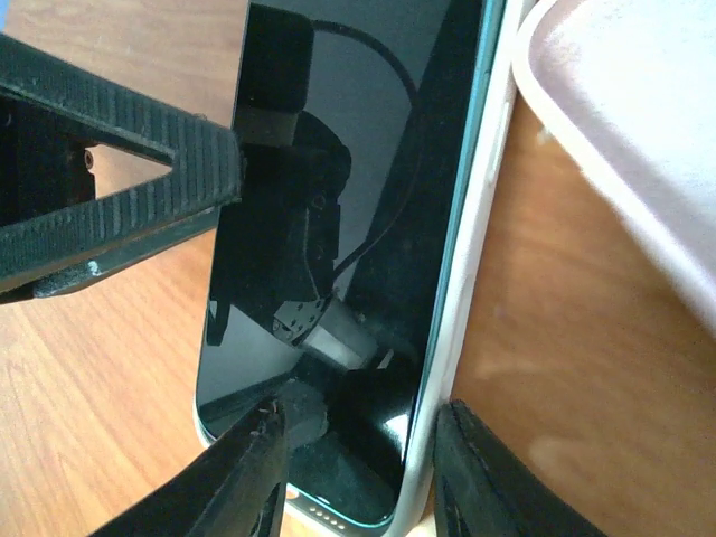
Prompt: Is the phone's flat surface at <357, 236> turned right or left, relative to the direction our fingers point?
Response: left

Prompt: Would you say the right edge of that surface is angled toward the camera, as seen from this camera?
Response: yes

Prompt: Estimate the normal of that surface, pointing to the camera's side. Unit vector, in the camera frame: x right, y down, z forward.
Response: (-0.55, -0.02, -0.84)

